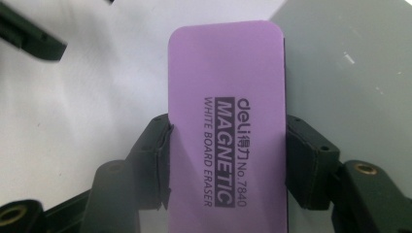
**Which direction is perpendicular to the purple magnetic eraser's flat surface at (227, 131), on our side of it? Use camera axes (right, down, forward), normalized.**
(-0.14, -0.04, -0.99)

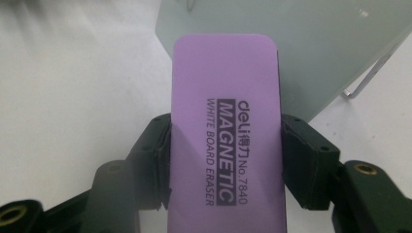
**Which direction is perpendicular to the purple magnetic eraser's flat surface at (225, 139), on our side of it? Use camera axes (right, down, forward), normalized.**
(-0.05, -0.13, -0.99)

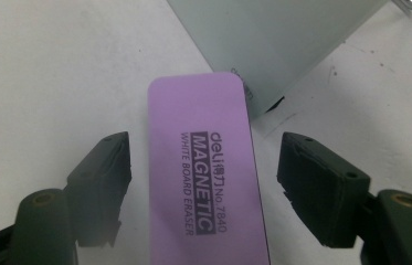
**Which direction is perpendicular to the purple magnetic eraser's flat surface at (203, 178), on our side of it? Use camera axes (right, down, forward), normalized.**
(0.02, -0.30, -0.95)

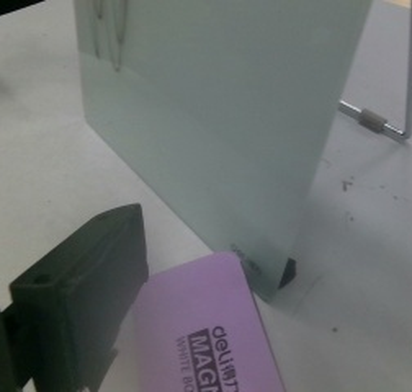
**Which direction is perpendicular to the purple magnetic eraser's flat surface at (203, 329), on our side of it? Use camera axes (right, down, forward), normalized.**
(-0.24, -0.62, -0.75)

